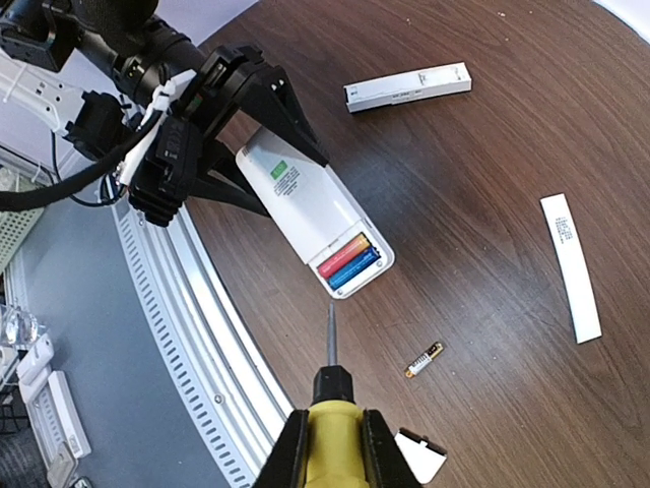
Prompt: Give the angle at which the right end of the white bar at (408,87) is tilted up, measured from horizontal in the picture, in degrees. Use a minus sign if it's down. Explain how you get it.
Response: Ends: right (470,75); left (346,102)
Result: 12

